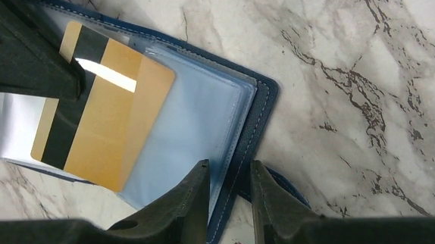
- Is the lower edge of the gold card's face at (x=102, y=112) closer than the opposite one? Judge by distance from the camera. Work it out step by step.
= Normal (right, down, forward): x=-0.03, y=0.33, z=-0.94
Result: Nope.
